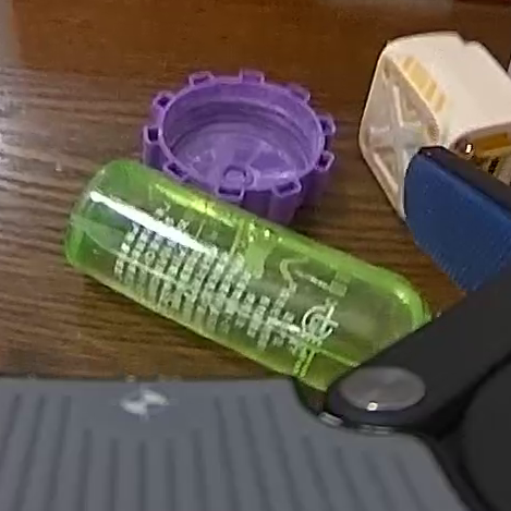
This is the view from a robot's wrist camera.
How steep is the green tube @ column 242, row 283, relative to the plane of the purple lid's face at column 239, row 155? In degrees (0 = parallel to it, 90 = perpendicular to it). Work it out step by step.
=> Ends: right column 409, row 357; left column 79, row 200
Axis, left to right (right, down, forward): (0.89, 0.43, -0.17)
Other normal: (0.10, -0.70, -0.70)
Result: 5°
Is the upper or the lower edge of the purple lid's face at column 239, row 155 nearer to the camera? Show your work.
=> Normal (right, down, forward): (0.10, -0.70, -0.70)
Result: the lower edge
